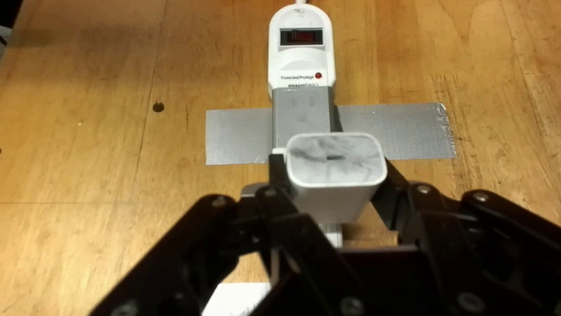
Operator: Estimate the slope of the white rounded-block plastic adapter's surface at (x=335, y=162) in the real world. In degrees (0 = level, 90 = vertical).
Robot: 10°
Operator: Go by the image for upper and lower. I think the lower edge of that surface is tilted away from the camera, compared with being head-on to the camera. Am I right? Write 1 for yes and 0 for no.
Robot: 0
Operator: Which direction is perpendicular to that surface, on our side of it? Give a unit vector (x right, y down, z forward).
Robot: (0.03, -0.50, -0.87)
